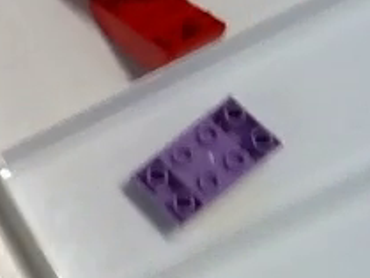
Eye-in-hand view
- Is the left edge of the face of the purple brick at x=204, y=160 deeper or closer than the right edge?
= Closer
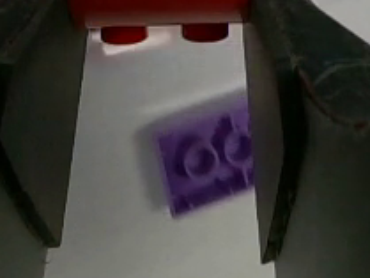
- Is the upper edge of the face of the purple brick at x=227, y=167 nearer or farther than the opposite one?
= Nearer
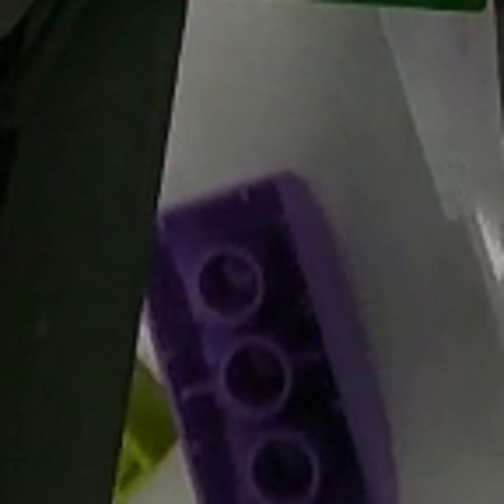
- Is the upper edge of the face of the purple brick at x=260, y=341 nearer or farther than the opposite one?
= Nearer
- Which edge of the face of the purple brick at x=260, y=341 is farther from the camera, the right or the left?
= Left
